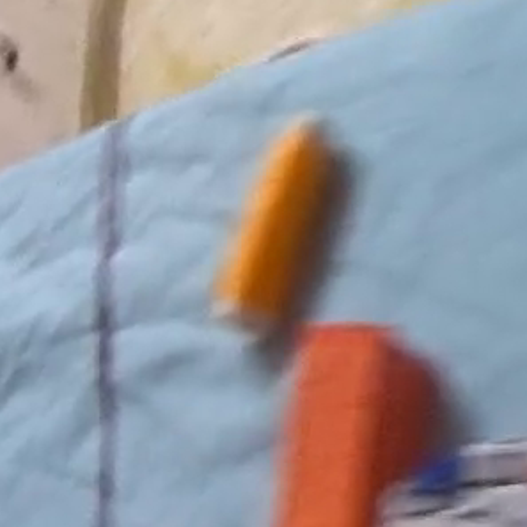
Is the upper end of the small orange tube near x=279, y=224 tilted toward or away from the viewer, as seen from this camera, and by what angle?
6 degrees away
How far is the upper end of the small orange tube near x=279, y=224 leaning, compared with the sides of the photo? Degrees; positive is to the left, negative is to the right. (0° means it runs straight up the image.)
-21
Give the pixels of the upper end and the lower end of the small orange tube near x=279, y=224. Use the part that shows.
x=320, y=122 and x=242, y=326
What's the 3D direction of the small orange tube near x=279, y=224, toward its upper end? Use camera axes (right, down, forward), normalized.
[0.40, -0.91, 0.06]
